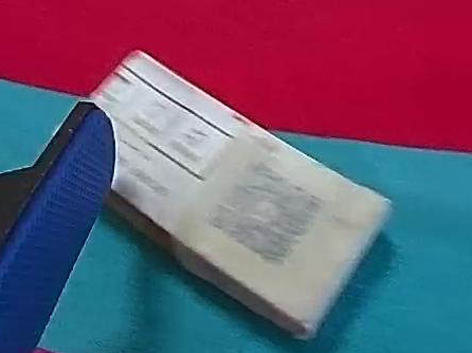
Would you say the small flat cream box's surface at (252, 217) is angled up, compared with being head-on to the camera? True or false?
True.

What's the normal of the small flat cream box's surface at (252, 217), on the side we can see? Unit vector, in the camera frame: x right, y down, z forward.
(-0.12, -0.29, -0.95)

